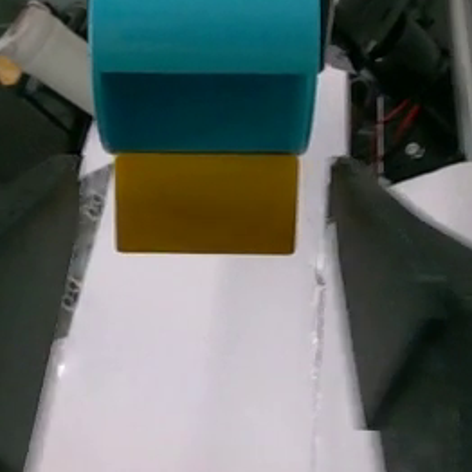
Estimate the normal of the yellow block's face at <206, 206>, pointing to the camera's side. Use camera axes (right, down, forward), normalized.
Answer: [-0.04, 0.64, -0.77]
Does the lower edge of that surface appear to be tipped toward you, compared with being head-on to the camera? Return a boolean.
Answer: false
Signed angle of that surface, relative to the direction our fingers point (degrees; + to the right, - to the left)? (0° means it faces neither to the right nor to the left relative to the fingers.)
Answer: -2
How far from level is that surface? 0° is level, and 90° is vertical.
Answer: 78 deg
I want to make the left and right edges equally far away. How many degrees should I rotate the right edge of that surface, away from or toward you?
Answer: turn it away from me by 6 deg
